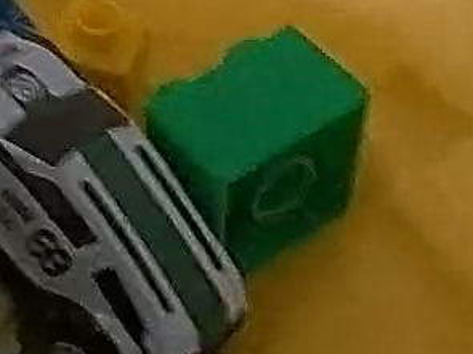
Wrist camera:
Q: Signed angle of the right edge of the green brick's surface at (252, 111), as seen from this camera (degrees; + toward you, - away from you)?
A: -6
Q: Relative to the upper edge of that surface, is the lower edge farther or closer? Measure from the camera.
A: Closer
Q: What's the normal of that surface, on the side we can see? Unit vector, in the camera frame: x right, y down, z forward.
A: [0.07, -0.59, -0.81]
